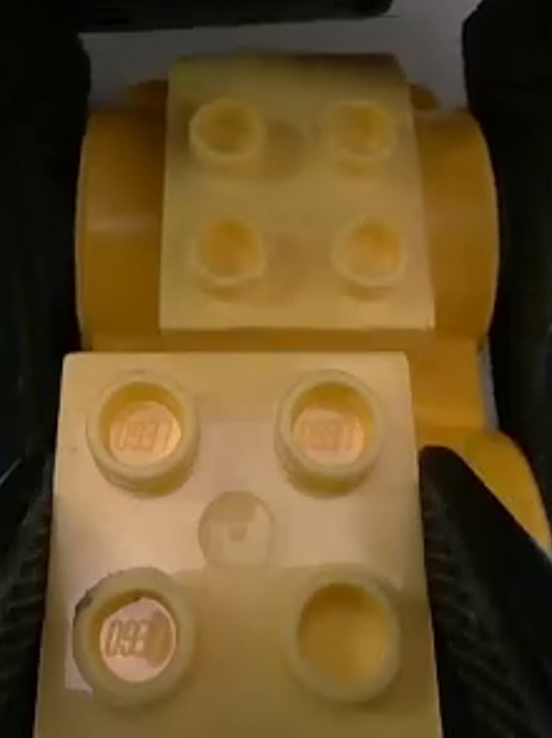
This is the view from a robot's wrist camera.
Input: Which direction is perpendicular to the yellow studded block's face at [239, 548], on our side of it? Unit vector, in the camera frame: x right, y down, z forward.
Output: (0.02, -0.24, -0.97)
